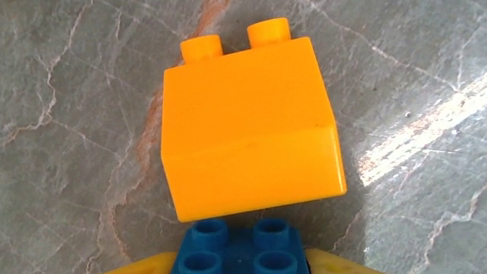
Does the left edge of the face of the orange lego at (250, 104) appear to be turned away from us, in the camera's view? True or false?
true
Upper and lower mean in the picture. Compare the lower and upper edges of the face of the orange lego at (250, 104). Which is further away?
the upper edge
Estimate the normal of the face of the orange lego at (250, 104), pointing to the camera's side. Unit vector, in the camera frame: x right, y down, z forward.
[-0.20, -0.51, -0.84]
